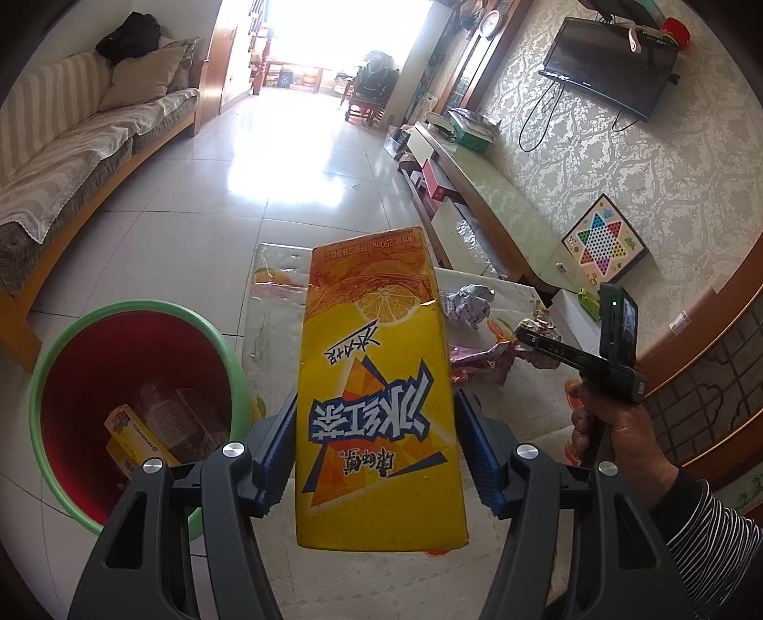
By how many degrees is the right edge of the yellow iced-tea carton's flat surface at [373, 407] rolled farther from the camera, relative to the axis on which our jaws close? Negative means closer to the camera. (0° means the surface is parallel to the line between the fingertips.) -13
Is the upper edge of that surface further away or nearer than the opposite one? Further away
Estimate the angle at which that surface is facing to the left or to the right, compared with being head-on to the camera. 15° to the left
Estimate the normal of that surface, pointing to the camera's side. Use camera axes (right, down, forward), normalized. [-0.22, -0.55, -0.80]
